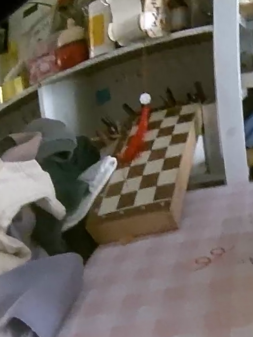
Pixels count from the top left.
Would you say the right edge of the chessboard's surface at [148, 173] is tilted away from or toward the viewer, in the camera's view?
Toward the viewer.
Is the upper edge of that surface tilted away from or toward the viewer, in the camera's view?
Away from the viewer.
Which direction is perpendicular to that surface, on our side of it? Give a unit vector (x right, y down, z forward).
(-0.40, -0.73, -0.56)
